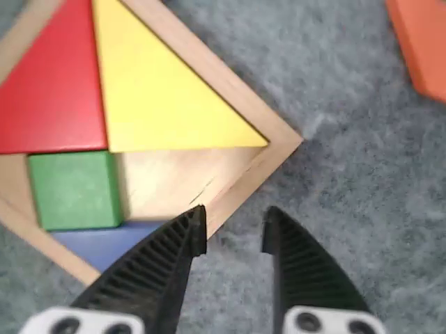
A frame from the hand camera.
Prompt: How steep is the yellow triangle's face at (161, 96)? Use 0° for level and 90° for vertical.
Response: 1 degree

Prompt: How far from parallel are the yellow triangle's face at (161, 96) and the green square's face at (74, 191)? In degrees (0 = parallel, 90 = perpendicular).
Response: 1 degree

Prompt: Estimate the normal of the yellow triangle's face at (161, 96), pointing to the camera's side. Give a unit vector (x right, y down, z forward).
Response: x=-0.03, y=0.23, z=-0.97

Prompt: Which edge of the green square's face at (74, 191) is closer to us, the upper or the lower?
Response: the upper edge

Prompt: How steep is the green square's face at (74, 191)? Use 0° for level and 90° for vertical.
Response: 1 degree

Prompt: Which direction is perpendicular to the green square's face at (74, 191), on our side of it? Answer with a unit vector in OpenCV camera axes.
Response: x=-0.02, y=0.20, z=-0.98

